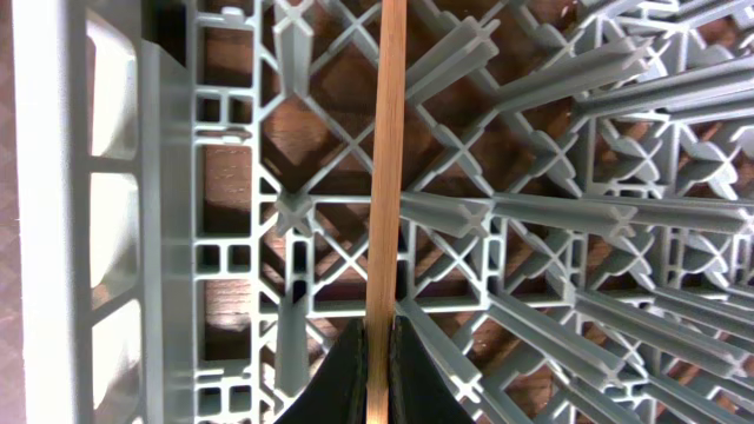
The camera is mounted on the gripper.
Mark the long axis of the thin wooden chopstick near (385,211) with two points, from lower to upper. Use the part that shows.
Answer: (373,423) and (397,0)
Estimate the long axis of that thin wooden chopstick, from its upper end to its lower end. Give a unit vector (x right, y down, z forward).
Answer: (-0.06, 1.00, 0.05)
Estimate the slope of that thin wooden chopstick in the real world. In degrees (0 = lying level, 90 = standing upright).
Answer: 0°
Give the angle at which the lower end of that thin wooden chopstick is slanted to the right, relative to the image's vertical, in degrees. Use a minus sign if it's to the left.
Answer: -3
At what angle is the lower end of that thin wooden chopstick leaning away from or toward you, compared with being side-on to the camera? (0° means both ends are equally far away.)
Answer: 4° away
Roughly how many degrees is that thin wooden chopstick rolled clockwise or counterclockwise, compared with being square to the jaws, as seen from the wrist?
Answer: 3° CW
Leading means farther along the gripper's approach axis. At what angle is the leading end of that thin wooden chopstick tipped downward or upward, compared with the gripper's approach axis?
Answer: 68° up
